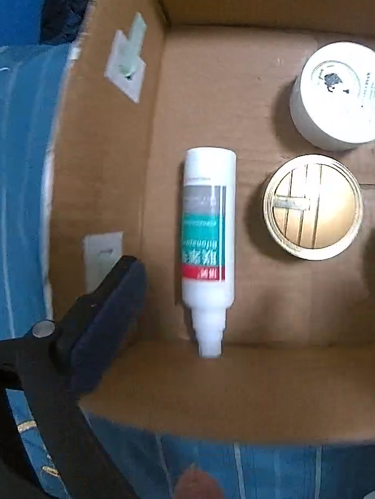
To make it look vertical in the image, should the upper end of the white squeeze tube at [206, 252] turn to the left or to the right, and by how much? 0°
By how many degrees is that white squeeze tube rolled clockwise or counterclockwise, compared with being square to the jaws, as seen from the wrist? 0°
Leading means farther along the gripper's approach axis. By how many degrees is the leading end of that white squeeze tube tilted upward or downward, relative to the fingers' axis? up by 67°
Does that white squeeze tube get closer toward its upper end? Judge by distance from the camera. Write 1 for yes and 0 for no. 1
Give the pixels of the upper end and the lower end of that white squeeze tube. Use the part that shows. [209, 146] and [209, 358]
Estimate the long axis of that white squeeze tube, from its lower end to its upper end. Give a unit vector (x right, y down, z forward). x=0.01, y=-0.99, z=-0.14
